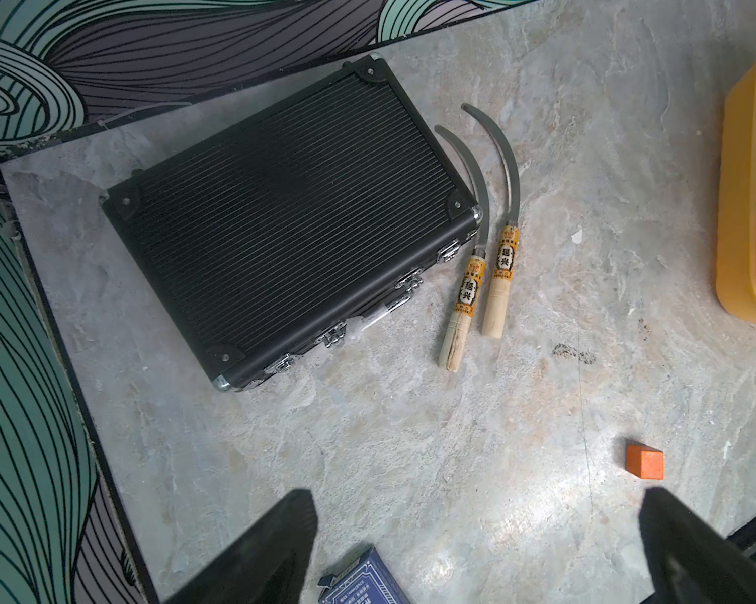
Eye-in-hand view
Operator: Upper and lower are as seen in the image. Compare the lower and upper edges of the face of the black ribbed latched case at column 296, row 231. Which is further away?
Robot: Upper
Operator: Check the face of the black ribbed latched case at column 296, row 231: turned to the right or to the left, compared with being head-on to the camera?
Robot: Left
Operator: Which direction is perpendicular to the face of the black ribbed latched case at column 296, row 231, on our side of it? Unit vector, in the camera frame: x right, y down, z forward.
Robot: x=-0.12, y=-0.15, z=-0.98
